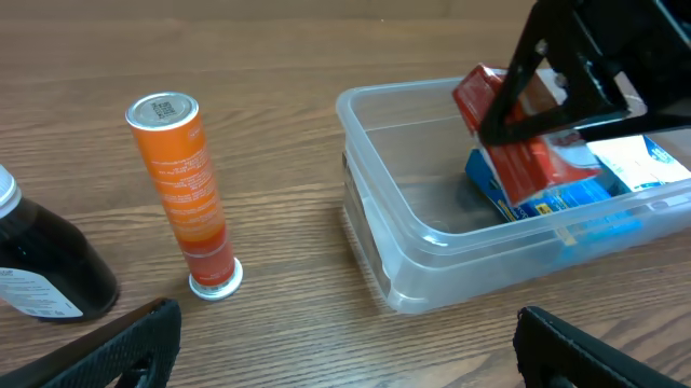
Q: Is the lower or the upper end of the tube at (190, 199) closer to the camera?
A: Upper.
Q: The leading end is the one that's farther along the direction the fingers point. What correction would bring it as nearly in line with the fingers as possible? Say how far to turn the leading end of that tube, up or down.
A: Turn it 69 degrees up.
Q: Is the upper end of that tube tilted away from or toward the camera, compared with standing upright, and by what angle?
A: 0 degrees.
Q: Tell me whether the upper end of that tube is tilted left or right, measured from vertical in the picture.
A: Left.
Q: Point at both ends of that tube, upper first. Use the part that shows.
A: (153, 94) and (225, 297)
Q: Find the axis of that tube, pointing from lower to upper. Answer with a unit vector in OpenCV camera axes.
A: x=0.09, y=-0.67, z=-0.73
